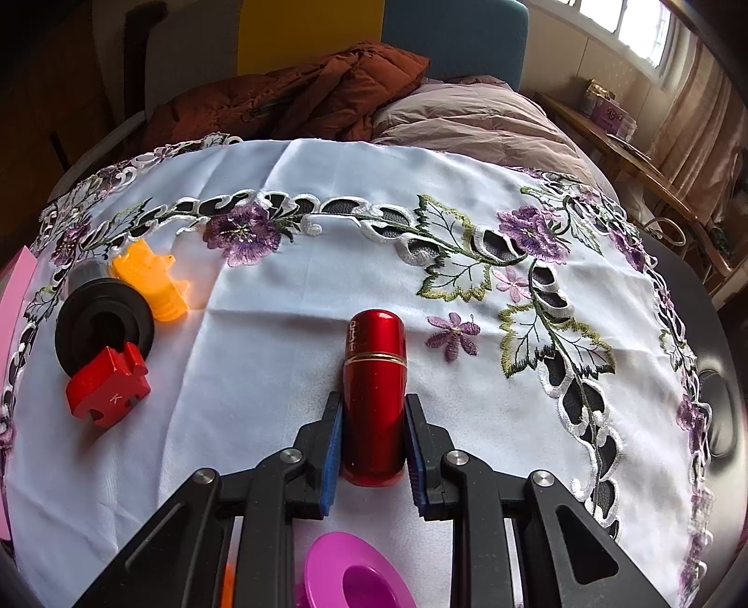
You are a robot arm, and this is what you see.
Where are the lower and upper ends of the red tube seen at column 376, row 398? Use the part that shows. column 372, row 486 and column 379, row 309
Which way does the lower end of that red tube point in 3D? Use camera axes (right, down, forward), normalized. x=-0.04, y=0.91, z=-0.42
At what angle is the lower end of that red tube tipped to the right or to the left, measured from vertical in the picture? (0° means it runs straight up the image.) 2° left.
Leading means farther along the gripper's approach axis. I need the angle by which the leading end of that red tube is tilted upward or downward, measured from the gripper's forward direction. 55° up.
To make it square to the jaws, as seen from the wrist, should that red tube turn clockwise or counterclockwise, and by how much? Turn it 3° CCW.
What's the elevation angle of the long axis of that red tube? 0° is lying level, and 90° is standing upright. 9°.
